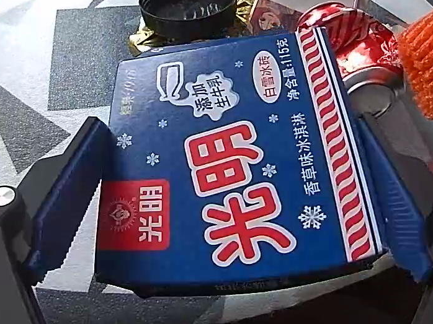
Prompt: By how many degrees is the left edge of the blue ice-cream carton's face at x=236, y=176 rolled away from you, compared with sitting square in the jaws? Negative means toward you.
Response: 10

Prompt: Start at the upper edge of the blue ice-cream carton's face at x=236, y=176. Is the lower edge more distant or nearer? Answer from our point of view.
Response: nearer

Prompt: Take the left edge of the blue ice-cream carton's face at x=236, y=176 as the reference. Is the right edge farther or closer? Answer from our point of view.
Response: closer

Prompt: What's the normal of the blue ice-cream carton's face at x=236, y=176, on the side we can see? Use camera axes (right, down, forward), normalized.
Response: [-0.19, -0.43, -0.88]

